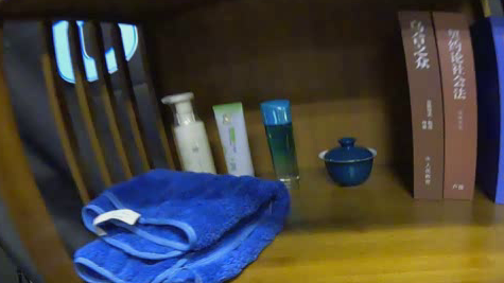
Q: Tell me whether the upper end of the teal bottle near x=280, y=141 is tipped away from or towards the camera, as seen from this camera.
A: towards
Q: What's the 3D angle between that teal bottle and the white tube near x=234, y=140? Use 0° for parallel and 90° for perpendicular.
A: 14°
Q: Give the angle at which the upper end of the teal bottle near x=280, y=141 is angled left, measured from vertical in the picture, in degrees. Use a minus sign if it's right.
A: 11
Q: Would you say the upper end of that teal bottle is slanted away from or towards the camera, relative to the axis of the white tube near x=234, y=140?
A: towards
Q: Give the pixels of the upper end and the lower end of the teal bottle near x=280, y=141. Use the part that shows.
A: x=273, y=100 and x=288, y=182
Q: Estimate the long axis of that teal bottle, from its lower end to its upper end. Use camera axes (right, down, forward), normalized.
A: [-0.19, -0.94, -0.29]
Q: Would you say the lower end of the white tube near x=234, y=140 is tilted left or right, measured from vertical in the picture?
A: right
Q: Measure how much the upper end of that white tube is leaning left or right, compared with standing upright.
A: 3° right
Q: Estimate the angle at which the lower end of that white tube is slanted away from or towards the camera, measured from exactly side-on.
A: 2° away
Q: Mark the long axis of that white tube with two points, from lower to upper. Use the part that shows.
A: x=241, y=178 and x=226, y=103
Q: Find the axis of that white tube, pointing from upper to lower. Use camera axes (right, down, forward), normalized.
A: [0.17, 0.98, 0.05]
